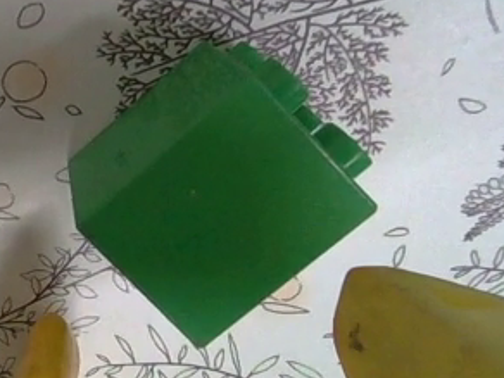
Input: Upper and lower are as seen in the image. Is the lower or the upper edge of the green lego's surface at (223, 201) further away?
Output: the lower edge
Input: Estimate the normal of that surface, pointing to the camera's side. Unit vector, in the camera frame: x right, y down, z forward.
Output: x=0.27, y=0.39, z=-0.88
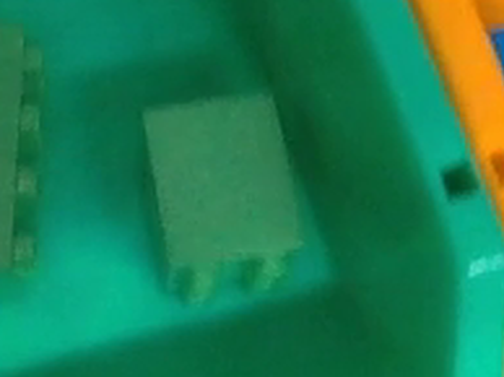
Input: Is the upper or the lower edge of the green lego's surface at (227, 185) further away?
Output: the upper edge
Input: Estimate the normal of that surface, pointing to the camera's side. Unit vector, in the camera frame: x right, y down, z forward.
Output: x=0.11, y=-0.30, z=-0.95
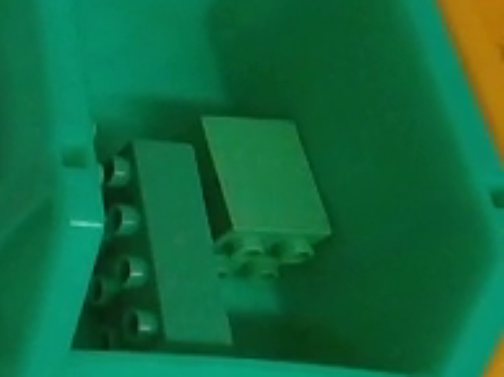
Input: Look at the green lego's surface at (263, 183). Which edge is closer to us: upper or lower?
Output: the lower edge
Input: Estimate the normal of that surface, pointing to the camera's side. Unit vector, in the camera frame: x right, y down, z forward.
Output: x=0.53, y=-0.45, z=-0.72
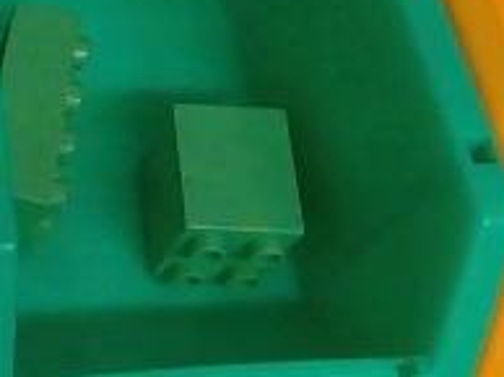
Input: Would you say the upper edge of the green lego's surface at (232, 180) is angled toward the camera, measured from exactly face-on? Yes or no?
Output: no
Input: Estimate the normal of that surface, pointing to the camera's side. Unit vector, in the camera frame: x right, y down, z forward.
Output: x=0.34, y=-0.49, z=-0.81
